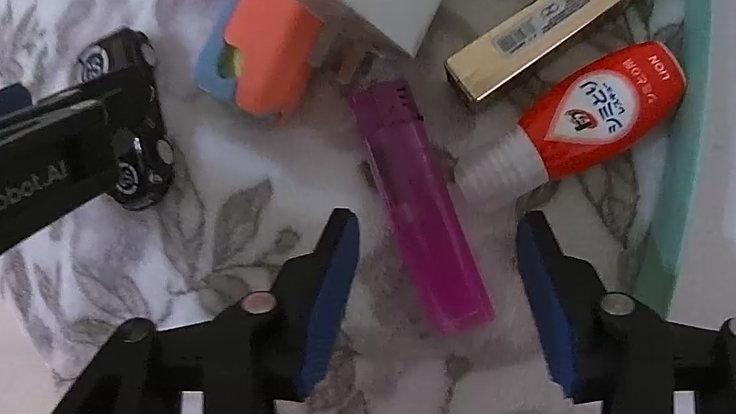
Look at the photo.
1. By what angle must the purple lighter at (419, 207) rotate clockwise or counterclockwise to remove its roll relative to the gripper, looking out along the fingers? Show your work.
Ends: upper (376, 81); lower (465, 331)
Axis, lower to upper (right, down, forward): (-0.32, -0.95, 0.06)
Fingers: (0.14, -0.47, 0.87)
Result: turn it clockwise by 22 deg
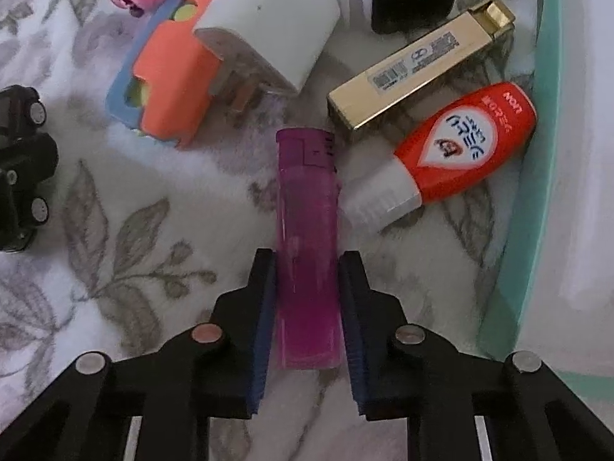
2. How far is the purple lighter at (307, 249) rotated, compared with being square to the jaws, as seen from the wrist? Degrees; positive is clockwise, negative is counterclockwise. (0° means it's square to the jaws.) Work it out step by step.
Ends: upper (305, 128); lower (308, 368)
Axis, lower to upper (right, down, forward): (-0.01, -1.00, 0.08)
Fingers: (-0.01, -0.43, 0.90)
Result: -1
